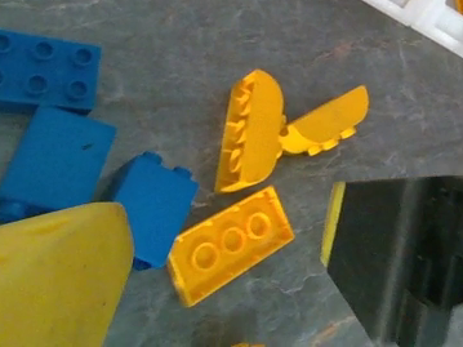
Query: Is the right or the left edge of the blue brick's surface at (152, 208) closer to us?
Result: Left.
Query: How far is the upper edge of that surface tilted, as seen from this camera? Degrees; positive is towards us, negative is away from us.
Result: -7
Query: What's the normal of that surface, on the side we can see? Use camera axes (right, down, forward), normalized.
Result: x=0.43, y=-0.17, z=-0.89
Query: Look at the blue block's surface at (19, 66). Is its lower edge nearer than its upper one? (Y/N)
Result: Y
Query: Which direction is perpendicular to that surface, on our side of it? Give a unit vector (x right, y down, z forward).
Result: x=0.44, y=-0.13, z=-0.89
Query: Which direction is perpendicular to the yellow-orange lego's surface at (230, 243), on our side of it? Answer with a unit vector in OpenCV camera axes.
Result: x=0.46, y=-0.12, z=-0.88
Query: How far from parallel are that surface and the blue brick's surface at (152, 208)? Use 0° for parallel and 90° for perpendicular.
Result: 3°.
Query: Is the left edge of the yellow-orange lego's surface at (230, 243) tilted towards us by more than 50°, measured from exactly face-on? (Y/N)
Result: N
